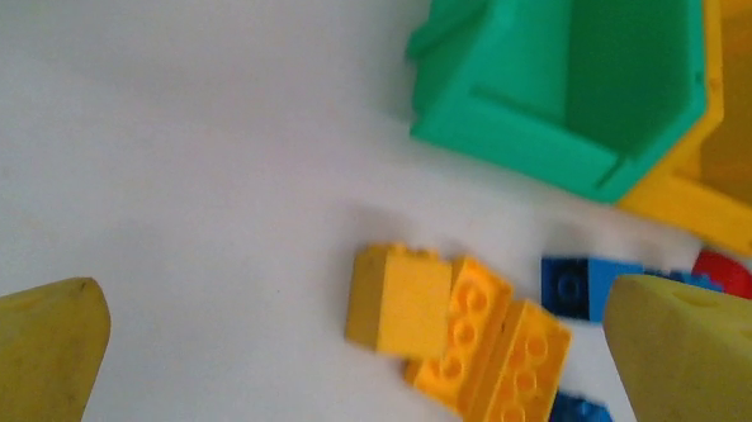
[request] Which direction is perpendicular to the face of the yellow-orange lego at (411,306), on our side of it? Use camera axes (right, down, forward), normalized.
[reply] x=0.41, y=-0.07, z=-0.91
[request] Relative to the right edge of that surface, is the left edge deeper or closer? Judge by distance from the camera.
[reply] Closer
